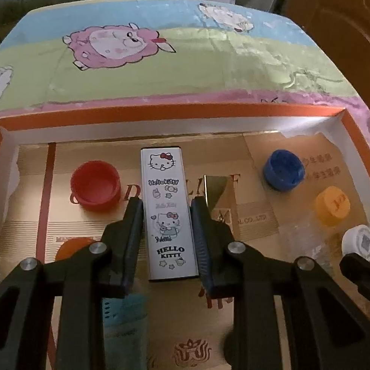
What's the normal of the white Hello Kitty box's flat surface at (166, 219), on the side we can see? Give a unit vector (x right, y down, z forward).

[0.14, -0.44, -0.89]

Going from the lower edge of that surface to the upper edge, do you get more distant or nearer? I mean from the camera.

More distant

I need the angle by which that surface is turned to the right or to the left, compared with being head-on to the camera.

To the right by 4°

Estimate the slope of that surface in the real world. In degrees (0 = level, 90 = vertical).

1°

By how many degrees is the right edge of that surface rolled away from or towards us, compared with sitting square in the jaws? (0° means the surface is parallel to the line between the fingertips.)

Away from us by 4°

